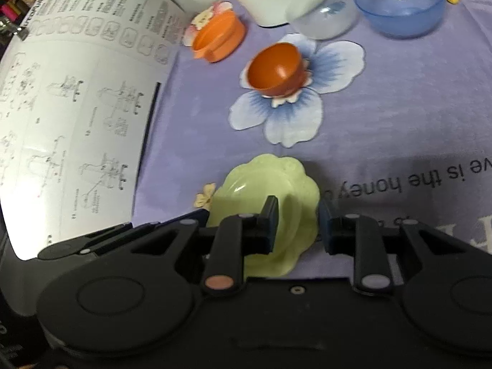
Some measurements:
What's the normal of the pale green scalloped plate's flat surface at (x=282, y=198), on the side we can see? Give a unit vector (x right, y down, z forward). (-0.55, -0.39, -0.74)
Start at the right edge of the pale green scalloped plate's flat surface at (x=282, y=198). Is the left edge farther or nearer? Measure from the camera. farther
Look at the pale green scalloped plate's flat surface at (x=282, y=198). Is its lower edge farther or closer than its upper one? closer
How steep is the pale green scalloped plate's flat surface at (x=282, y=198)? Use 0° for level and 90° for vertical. 4°
